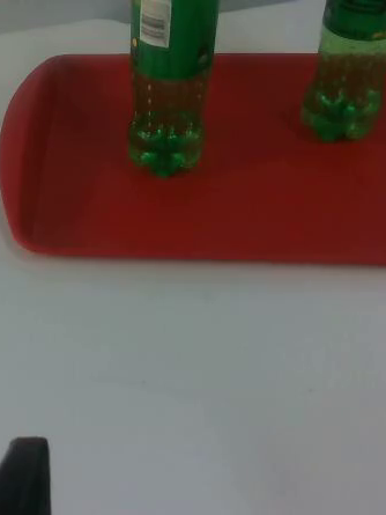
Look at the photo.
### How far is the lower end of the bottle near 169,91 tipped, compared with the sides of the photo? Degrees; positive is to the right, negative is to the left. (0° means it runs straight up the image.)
-4

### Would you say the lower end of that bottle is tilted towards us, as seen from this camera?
no

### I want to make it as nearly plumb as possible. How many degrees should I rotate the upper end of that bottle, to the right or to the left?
0°

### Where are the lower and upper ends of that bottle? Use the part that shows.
163,176 and 176,0

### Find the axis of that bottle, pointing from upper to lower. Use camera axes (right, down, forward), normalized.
(-0.08, 0.61, 0.78)

